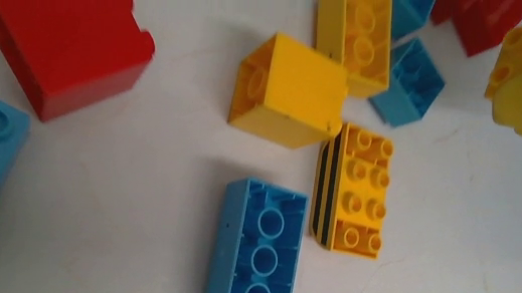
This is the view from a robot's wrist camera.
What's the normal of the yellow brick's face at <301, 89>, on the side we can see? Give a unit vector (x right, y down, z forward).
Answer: (0.53, -0.19, -0.83)
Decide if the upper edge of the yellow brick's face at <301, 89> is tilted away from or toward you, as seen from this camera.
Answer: Away
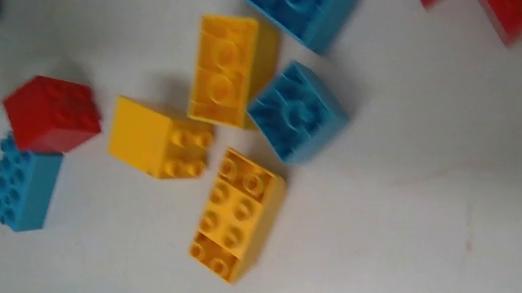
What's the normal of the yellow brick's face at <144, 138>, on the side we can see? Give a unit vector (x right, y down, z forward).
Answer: (-0.54, -0.04, -0.84)
